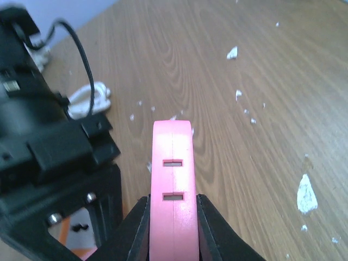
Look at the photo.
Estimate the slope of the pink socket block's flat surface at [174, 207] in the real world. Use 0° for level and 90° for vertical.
26°.
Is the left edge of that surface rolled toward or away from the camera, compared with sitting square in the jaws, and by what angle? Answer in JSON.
{"direction": "toward", "degrees": 2}
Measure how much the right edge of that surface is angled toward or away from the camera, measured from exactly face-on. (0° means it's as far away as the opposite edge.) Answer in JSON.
{"direction": "away", "degrees": 1}
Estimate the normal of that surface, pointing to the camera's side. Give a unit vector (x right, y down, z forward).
x=0.02, y=-0.44, z=-0.90
